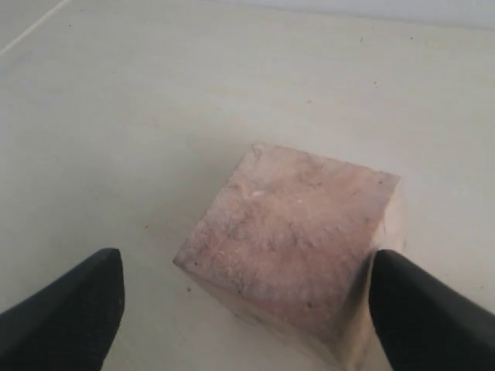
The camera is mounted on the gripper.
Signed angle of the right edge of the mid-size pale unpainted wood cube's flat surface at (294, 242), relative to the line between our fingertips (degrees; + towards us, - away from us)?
20

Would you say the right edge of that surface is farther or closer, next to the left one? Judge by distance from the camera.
Closer.

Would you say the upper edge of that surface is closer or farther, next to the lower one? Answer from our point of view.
Farther.

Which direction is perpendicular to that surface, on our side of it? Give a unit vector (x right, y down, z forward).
x=-0.31, y=-0.57, z=-0.76

